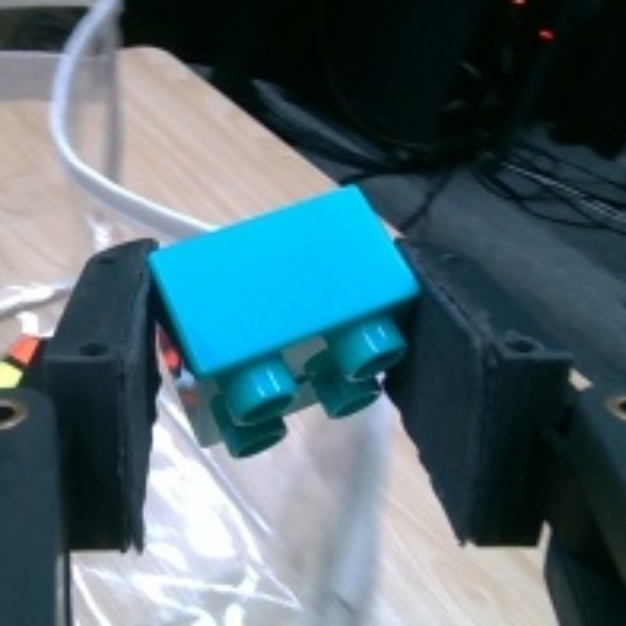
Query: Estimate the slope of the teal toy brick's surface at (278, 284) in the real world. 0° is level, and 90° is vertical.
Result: 27 deg
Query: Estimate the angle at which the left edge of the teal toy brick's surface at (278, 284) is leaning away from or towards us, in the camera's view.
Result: 1 deg towards
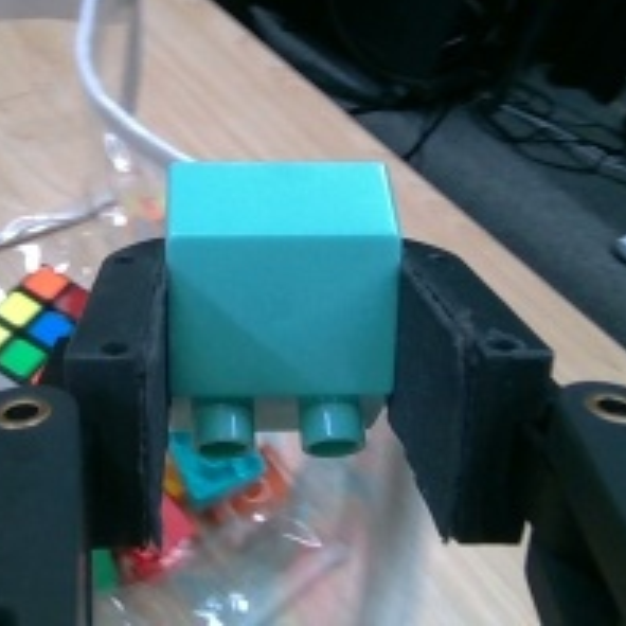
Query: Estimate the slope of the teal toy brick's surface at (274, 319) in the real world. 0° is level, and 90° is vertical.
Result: 49 deg
